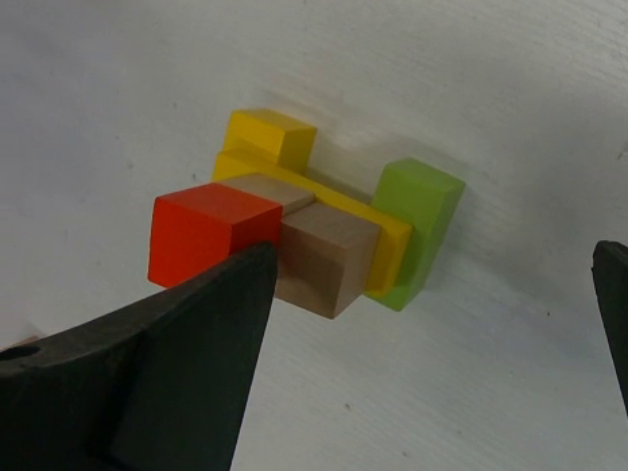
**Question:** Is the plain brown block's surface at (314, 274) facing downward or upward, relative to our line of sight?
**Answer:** down

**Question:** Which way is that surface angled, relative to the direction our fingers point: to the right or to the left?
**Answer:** left

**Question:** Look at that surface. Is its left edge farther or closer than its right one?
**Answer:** farther

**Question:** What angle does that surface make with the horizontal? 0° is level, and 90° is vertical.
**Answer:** 1°

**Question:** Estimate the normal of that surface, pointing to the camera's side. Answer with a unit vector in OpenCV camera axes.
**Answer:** (-0.49, 0.25, -0.84)

